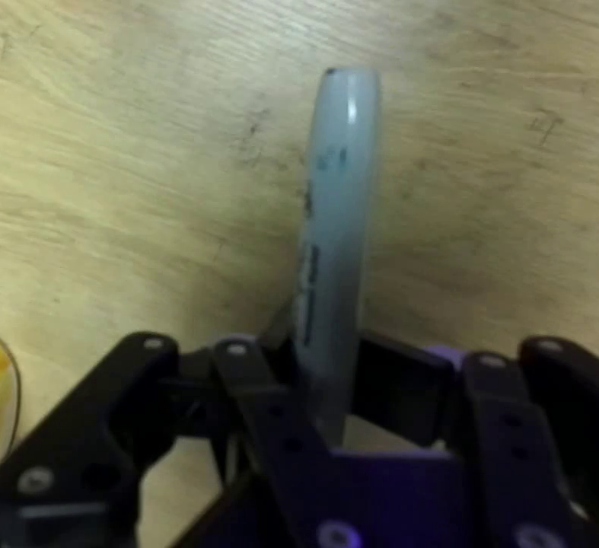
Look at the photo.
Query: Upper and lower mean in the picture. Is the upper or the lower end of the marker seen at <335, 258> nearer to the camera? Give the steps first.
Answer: Ends: upper <356, 68>; lower <316, 442>
Axis, lower to upper (right, down, forward): x=0.09, y=-0.98, z=-0.16
Result: The upper end
